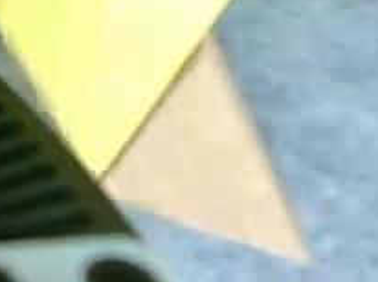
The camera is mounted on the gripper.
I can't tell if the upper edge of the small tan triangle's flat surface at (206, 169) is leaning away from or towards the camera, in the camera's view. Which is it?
Towards the camera
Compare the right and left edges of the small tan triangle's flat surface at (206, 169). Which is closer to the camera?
The left edge
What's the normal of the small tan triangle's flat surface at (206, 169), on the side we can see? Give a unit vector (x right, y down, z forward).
x=0.15, y=0.77, z=-0.62
